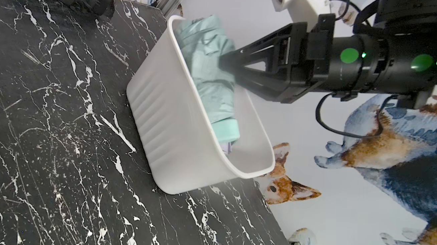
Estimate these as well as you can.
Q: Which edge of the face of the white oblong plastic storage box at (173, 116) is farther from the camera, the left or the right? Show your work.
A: Normal (right, down, forward): x=-0.56, y=0.01, z=-0.83
Result: left
